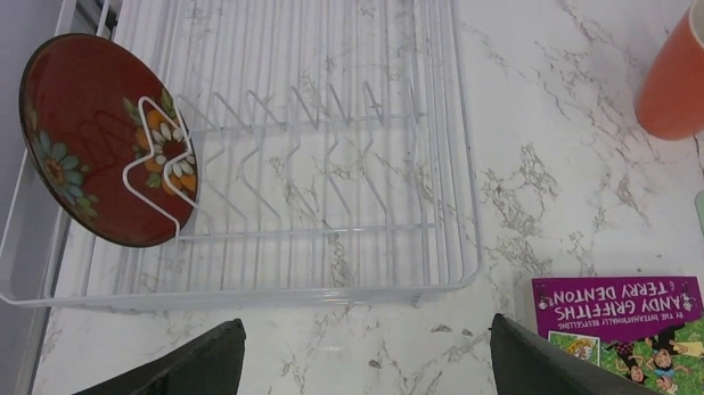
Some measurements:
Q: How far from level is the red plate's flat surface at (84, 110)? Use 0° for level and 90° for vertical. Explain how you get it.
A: Normal (right, down, forward): x=0.95, y=-0.02, z=-0.31
Up: x=-0.10, y=-0.46, z=-0.88
Result: 79°.
